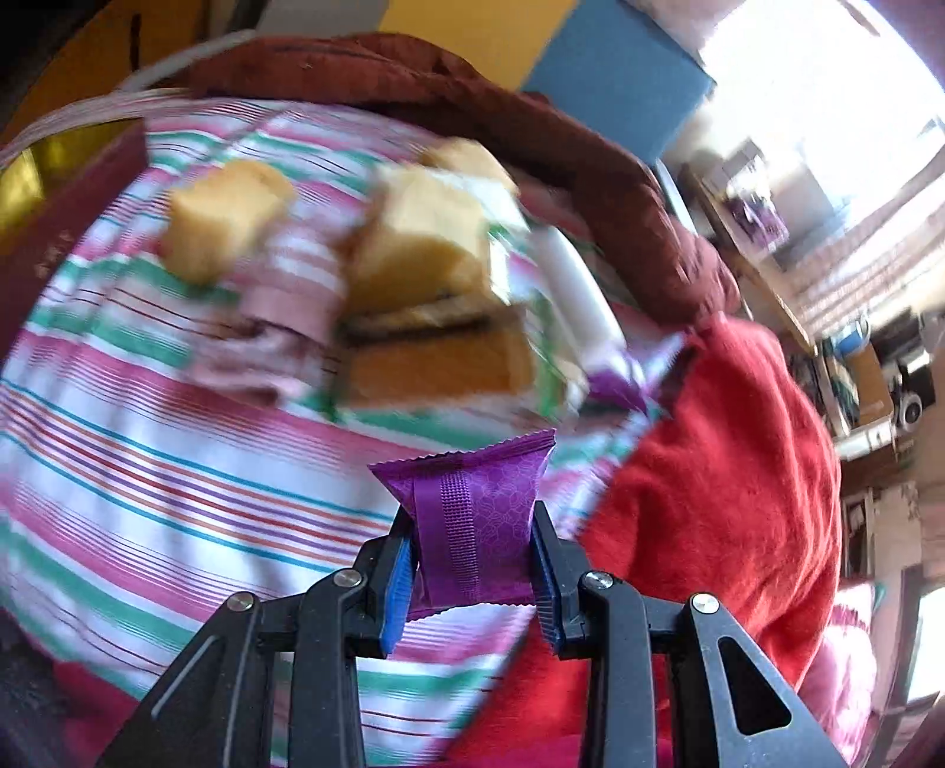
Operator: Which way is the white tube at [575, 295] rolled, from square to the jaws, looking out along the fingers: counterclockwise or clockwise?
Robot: Counterclockwise.
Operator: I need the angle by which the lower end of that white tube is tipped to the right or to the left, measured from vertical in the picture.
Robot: 27° to the right.
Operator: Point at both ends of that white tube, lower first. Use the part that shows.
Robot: [608, 365] and [538, 228]
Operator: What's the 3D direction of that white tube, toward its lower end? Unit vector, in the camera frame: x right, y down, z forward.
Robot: [0.41, 0.91, -0.07]
